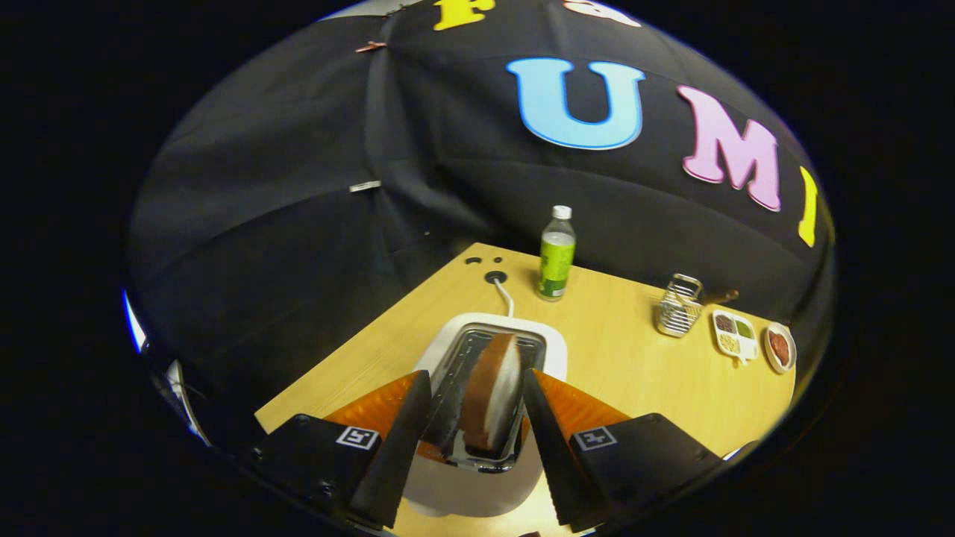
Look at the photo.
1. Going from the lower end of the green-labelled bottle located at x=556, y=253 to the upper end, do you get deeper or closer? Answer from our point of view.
closer
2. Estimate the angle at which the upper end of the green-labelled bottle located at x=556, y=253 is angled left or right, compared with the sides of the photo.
right by 9°
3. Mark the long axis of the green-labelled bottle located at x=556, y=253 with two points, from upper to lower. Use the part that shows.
x=562, y=205 and x=548, y=300
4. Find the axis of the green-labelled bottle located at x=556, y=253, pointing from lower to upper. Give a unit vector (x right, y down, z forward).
(0.00, -0.91, -0.42)
